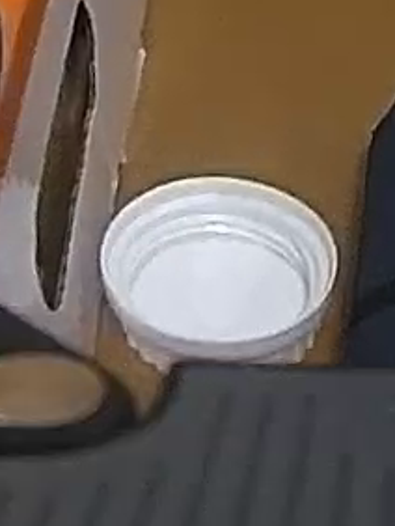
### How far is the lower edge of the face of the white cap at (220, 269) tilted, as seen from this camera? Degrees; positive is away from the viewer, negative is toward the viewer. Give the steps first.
Normal (right, down, forward): x=0.00, y=-0.48, z=-0.88
Result: -29

